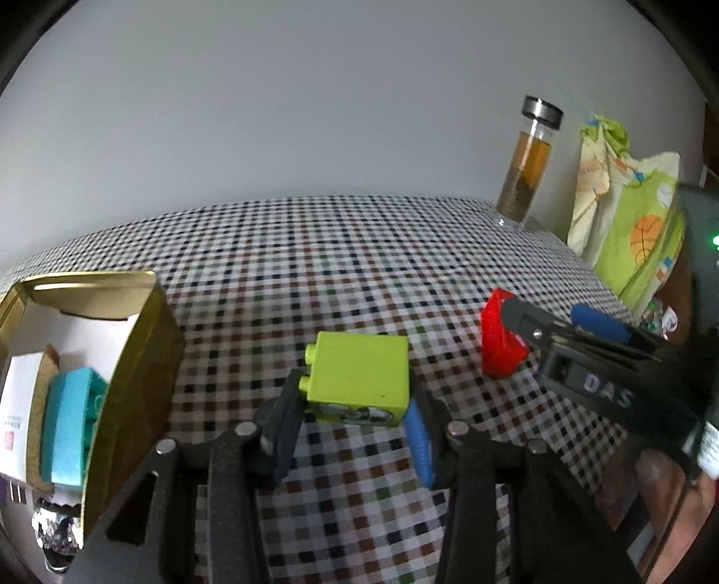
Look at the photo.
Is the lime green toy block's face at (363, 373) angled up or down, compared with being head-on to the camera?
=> Up
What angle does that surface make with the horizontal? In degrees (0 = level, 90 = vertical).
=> 11°
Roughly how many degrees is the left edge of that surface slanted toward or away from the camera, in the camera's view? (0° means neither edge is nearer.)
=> 3° toward
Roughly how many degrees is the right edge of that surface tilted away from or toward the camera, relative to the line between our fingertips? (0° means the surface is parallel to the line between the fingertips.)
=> 0°
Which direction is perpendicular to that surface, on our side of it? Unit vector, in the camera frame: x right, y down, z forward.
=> (0.04, -0.64, -0.77)
